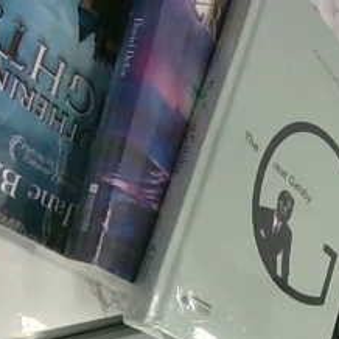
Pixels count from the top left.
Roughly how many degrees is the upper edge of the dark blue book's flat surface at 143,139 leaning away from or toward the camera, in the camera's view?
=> 6° toward.
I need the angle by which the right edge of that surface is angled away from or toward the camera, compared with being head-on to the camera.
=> 57° away.
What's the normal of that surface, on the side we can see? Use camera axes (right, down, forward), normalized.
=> x=0.86, y=0.08, z=-0.51
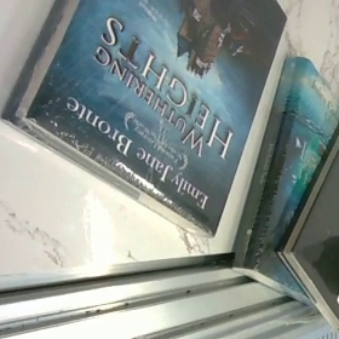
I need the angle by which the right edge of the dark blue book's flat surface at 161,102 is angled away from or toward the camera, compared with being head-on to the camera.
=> 43° away.
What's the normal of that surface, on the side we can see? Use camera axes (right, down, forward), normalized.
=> x=0.68, y=-0.03, z=-0.74
